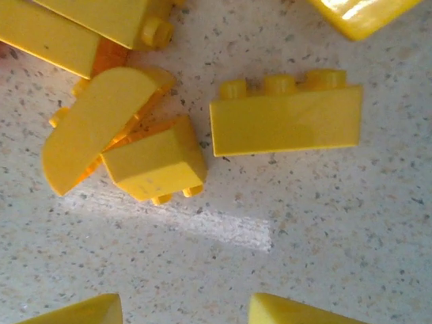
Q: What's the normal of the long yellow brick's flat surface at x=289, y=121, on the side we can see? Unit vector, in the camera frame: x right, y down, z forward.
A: [-0.07, 0.24, -0.97]
